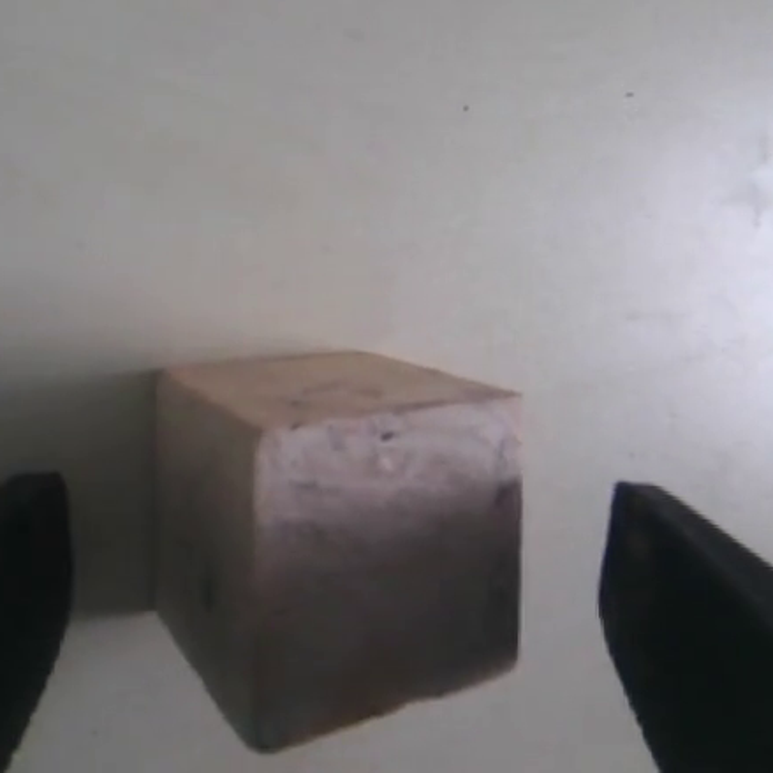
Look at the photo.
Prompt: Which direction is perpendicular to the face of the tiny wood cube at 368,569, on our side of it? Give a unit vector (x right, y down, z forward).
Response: [0.52, 0.13, -0.85]

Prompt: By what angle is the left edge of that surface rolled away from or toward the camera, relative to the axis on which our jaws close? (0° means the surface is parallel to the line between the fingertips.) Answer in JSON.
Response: {"direction": "toward", "degrees": 28}

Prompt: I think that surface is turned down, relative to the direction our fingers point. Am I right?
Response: nope

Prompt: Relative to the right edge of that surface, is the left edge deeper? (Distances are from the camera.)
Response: nope

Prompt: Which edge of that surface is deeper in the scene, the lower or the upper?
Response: lower

